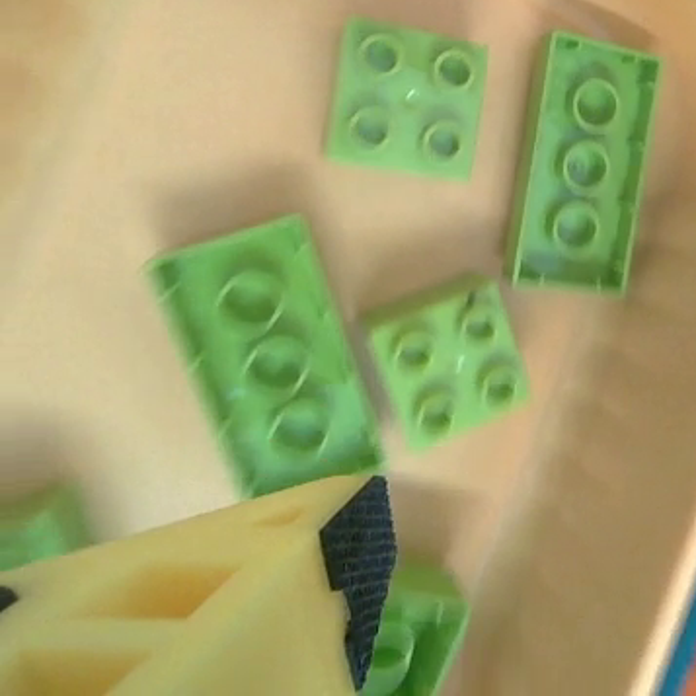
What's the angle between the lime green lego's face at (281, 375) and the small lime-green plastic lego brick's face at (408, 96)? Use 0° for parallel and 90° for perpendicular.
1°
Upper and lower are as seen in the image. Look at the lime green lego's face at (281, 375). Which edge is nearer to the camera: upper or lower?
upper
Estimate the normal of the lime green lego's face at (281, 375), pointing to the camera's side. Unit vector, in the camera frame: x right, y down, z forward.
(0.06, 0.25, -0.97)
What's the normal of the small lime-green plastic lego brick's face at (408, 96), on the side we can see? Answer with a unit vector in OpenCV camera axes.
(0.06, 0.24, -0.97)
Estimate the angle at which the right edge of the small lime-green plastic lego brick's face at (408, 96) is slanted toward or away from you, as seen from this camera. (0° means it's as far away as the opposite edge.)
8° away
